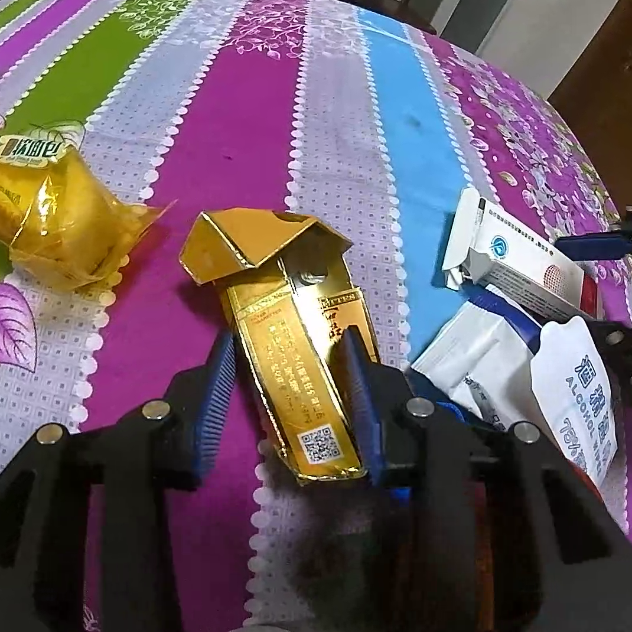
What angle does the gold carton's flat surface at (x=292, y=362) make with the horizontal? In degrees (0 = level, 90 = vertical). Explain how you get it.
Normal (right, down, forward): [-0.02, -0.17, -0.99]
Up: [0.31, -0.37, -0.88]
Result: 23°.
